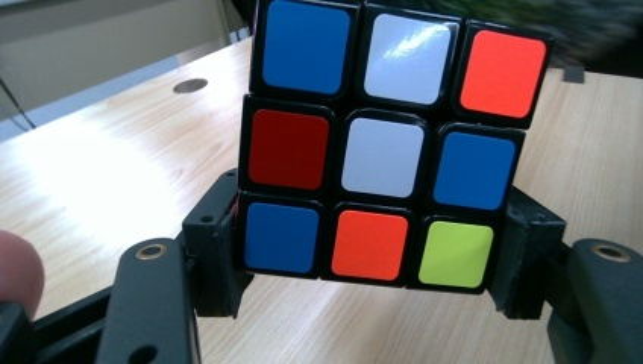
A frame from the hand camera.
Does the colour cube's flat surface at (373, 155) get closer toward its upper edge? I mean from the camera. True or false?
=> True
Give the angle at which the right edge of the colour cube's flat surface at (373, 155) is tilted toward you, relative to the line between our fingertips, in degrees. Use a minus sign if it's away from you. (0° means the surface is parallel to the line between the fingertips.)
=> 1
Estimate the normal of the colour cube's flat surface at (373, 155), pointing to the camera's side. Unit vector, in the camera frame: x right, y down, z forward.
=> [-0.02, 0.24, -0.97]
